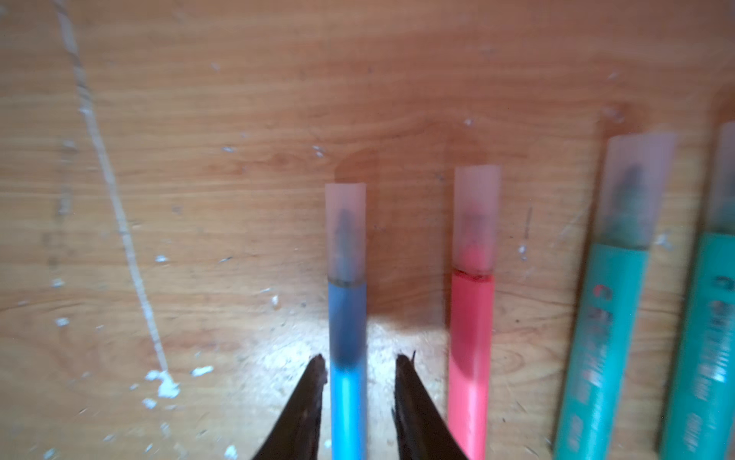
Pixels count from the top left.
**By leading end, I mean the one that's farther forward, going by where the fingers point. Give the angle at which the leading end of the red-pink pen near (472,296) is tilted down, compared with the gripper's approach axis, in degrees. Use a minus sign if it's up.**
-71

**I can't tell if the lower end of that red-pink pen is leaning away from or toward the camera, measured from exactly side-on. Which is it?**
Away.

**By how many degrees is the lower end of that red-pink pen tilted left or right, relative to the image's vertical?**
2° left.

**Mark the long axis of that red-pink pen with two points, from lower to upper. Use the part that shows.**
(466,458) and (476,165)

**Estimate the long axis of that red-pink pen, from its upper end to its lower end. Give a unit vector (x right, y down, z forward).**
[0.02, 0.99, 0.17]

